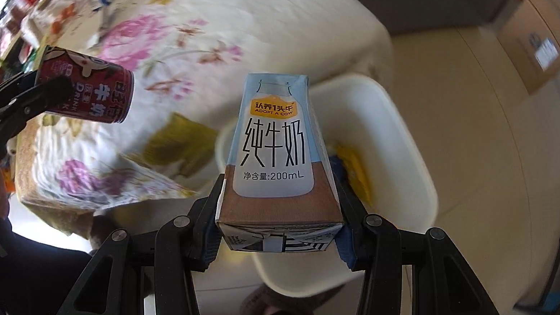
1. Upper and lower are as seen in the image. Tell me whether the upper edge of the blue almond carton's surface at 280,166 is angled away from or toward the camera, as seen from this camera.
away
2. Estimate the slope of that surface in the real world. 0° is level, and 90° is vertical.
28 degrees
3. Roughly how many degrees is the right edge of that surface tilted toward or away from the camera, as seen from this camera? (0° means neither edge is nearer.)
1 degree away
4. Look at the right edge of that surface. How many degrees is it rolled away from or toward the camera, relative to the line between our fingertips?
0 degrees
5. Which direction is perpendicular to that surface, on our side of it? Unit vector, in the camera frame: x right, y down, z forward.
x=0.01, y=-0.65, z=-0.76
